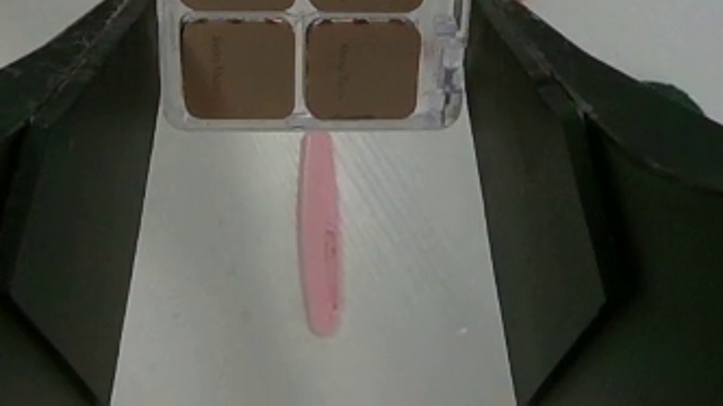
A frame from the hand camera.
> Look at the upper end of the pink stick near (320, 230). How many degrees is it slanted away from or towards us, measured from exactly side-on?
Away from us by 1 degree.
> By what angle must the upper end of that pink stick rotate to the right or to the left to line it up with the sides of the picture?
Turn it to the right by 3 degrees.
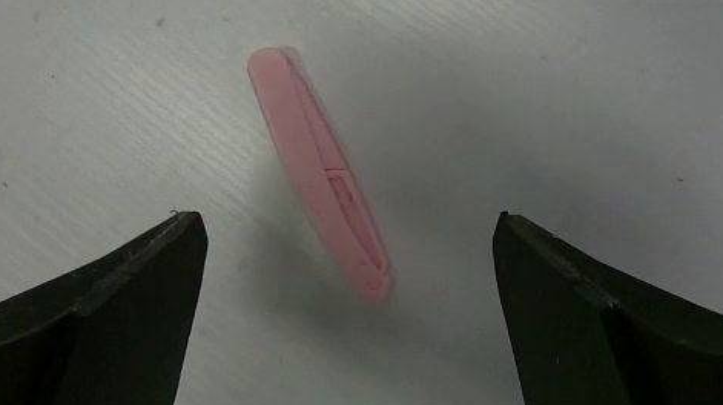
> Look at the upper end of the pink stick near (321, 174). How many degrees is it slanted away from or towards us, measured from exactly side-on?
Towards us by 6 degrees.
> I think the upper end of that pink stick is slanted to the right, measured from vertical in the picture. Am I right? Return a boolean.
False
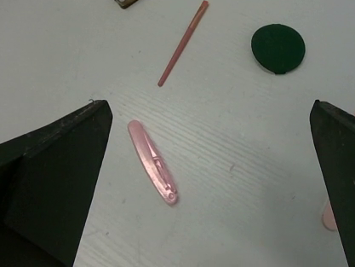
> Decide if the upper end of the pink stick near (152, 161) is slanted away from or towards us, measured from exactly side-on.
Away from us.
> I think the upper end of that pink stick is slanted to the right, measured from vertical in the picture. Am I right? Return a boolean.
False
